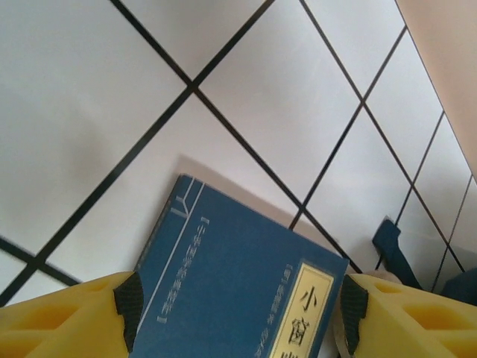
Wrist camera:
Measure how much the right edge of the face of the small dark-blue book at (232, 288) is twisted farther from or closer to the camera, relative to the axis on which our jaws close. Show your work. Normal (right, down, forward): (0.53, -0.01, -0.85)
Line between the fingertips: (1.00, 0.00, 0.00)
Result: farther from the camera by 32°
